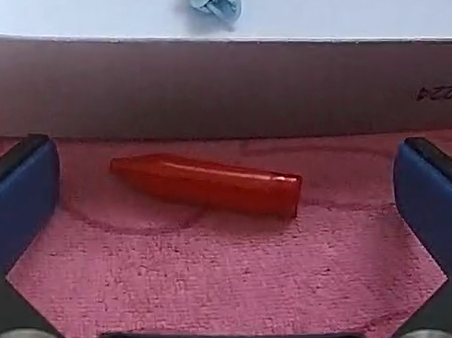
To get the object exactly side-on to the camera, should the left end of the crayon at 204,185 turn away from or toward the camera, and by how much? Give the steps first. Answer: Ends: left 109,165; right 300,202
Axis, right to left (right, down, forward): [-0.98, -0.18, 0.06]
Result: turn it toward the camera by 5 deg
